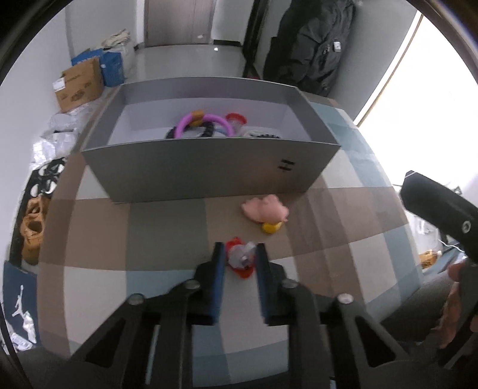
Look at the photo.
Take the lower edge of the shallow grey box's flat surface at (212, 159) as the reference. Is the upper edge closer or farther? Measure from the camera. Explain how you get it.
Normal (right, down, forward): (0.18, 0.84, -0.52)
Result: closer

